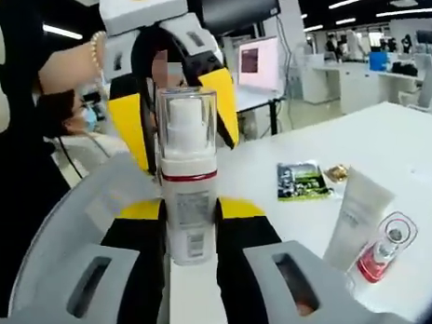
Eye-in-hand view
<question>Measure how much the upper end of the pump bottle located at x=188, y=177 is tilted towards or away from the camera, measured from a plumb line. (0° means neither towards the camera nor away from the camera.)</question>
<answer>5 degrees away</answer>
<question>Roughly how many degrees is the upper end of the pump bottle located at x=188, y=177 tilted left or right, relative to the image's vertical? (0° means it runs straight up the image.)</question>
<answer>1 degree left</answer>
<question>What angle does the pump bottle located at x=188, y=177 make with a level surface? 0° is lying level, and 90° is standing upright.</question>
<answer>78 degrees</answer>
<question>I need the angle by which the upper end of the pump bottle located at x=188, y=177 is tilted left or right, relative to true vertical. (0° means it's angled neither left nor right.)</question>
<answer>11 degrees right</answer>
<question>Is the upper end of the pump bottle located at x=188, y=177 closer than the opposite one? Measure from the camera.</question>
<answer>yes</answer>
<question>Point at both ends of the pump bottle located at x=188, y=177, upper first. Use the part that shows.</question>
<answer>x=187, y=87 and x=190, y=265</answer>
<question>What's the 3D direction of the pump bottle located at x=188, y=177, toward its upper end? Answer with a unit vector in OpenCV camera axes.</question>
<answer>(0.02, -0.93, -0.36)</answer>
